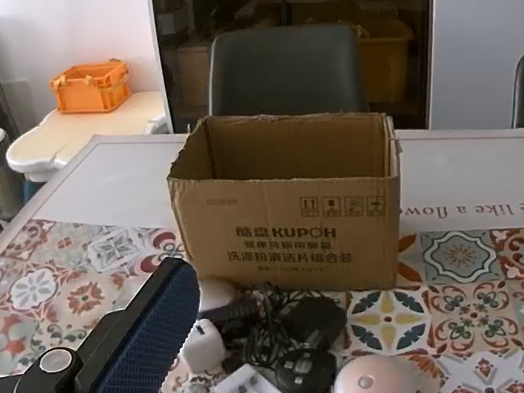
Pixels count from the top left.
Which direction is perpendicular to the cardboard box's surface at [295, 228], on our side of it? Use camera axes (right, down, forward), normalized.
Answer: [-0.17, 0.59, -0.79]
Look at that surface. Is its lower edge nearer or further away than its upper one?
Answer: Further away
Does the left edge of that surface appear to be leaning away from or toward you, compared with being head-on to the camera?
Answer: Away from me
